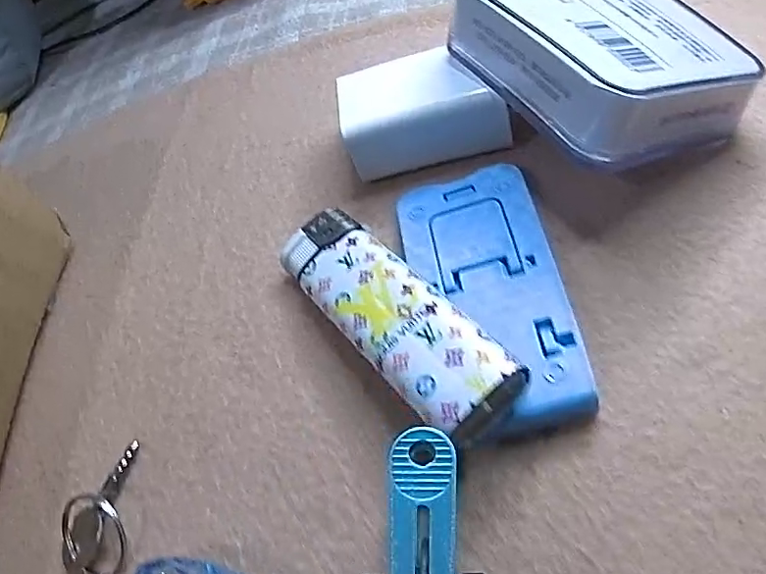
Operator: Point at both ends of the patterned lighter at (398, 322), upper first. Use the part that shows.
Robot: (303, 222) and (491, 423)
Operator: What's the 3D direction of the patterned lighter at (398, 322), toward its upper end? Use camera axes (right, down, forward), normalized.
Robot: [-0.50, -0.51, 0.70]
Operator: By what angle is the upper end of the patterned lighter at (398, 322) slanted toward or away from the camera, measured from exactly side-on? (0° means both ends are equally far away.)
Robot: 44° away from the camera.
